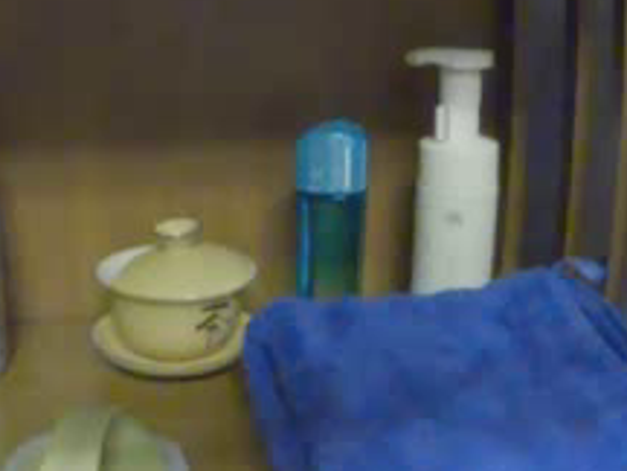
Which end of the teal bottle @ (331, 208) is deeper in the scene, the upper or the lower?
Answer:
Lower
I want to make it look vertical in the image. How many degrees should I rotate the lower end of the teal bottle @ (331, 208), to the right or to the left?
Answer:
0 degrees
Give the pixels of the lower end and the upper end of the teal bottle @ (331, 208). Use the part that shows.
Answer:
(331, 295) and (330, 120)
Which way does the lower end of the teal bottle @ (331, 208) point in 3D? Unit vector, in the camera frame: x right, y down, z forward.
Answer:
(0.00, 0.94, 0.33)
